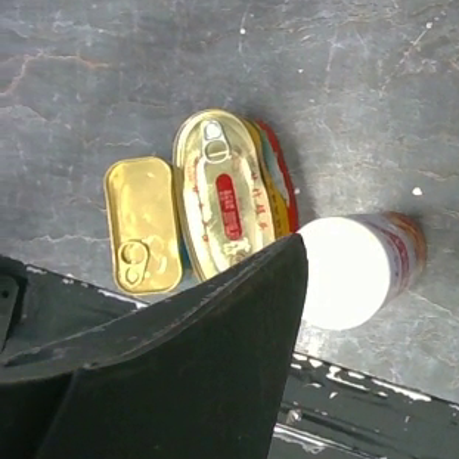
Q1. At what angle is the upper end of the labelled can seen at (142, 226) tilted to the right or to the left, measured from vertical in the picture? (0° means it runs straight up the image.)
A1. 7° left.

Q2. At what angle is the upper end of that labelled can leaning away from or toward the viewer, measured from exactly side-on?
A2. 2° away.

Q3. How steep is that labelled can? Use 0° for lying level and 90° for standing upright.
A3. 1°.

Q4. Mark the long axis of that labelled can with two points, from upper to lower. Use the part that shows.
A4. (134, 158) and (151, 293)

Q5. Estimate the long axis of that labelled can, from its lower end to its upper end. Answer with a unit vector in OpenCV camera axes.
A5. [-0.13, -0.99, 0.00]

